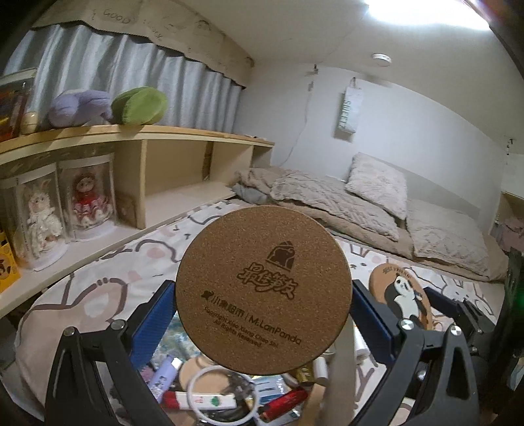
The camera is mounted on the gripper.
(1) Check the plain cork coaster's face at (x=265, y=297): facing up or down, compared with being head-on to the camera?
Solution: Up.
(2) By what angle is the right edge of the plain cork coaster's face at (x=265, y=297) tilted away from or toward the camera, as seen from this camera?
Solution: 3° toward.
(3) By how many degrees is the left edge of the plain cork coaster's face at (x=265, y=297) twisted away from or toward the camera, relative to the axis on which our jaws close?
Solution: 5° away.
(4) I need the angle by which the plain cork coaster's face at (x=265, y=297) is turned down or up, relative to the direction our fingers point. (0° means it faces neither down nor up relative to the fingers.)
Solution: 44° up.
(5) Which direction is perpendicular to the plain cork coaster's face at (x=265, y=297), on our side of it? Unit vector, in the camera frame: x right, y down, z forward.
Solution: [-0.07, -0.53, -0.84]
